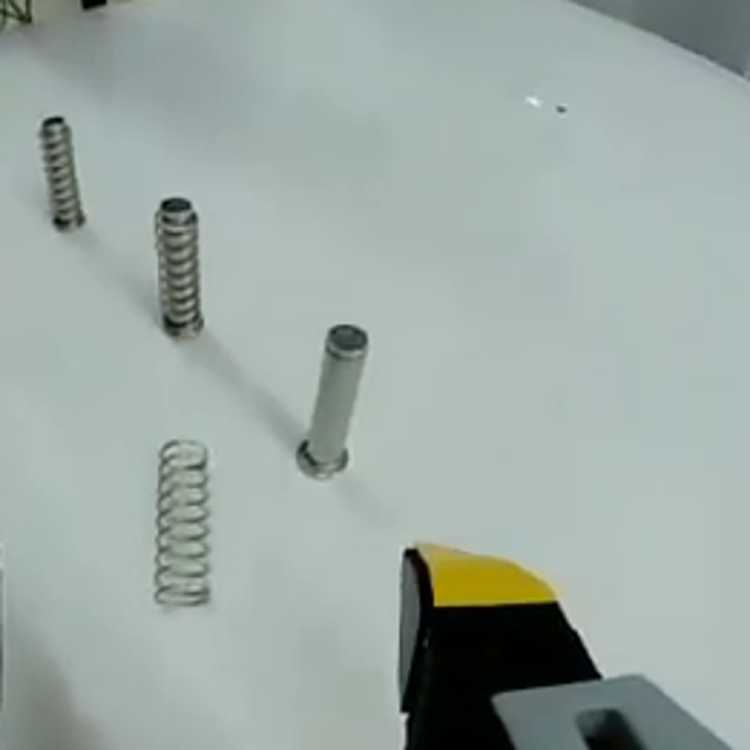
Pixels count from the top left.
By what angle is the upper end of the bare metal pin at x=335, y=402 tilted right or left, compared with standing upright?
0 degrees
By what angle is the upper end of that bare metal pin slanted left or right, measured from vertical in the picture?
right by 12 degrees
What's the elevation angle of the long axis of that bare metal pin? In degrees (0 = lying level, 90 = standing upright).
89 degrees
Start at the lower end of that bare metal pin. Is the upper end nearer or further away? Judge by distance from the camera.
nearer
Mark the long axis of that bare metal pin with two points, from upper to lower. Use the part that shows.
x=349, y=325 and x=318, y=478
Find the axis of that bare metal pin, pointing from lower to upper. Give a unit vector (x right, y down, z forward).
x=0.17, y=-0.67, z=-0.72
